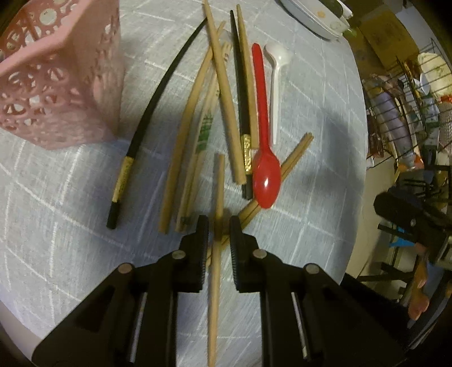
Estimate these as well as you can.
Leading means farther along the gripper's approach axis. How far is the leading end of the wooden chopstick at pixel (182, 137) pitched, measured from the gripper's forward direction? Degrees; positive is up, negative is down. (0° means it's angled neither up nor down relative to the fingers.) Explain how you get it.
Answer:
Ends: upper (212, 46); lower (161, 232)
Axis, lower to upper (right, down, forward): [0.18, -0.98, 0.12]
Fingers: [-0.05, -0.29, 0.95]
Result: 67
